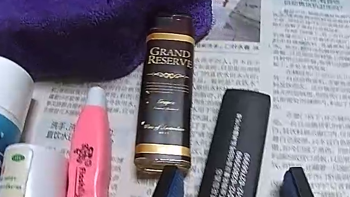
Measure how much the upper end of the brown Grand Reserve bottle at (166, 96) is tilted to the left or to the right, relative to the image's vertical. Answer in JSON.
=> {"direction": "right", "degrees": 4}
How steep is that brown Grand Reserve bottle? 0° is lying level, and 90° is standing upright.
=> 6 deg
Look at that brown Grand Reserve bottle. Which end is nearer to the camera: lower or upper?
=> the lower end
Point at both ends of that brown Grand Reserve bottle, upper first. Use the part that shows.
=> (173, 14) and (162, 178)
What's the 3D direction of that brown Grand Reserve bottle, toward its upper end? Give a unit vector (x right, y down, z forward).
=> [0.05, -0.90, 0.44]
